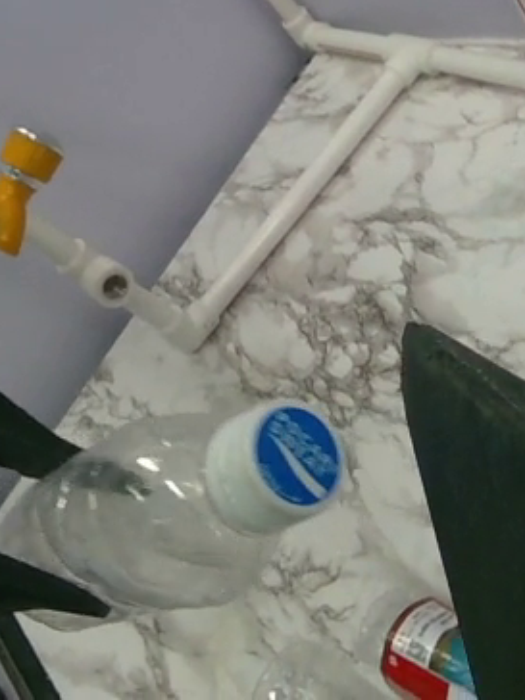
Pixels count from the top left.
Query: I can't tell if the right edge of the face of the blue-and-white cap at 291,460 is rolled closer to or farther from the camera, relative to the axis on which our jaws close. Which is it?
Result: Farther from the camera.
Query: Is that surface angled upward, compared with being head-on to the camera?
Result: Yes.
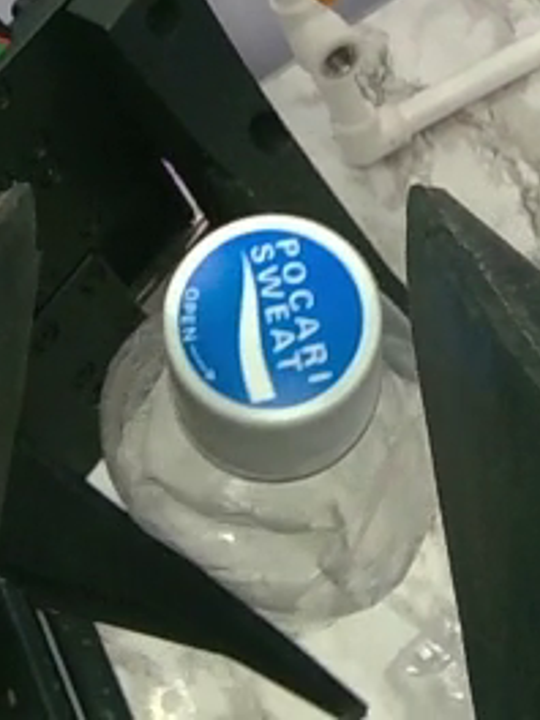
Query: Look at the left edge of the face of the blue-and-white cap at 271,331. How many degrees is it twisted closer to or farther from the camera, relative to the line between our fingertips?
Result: 2° closer to the camera.
